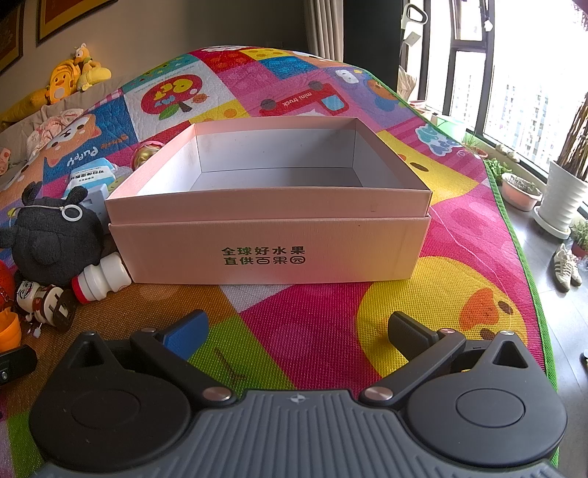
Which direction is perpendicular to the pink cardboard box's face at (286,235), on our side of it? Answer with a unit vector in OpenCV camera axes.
x=0.02, y=0.71, z=-0.70
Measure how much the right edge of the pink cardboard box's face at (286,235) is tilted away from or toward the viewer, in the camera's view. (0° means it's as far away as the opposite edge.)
0°
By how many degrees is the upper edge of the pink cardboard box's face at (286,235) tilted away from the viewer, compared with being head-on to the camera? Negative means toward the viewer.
-45
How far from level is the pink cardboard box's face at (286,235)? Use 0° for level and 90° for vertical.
83°
